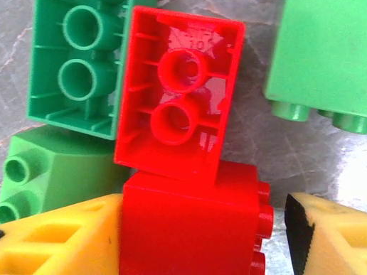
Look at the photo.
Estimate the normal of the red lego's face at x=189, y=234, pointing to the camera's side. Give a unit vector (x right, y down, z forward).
[-0.23, 0.28, -0.93]

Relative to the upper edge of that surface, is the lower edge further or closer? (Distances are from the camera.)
further

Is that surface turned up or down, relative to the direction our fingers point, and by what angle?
16° up

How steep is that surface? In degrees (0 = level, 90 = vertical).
1°

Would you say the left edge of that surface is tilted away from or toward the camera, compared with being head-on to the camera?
away from the camera

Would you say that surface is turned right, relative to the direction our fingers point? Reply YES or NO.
NO

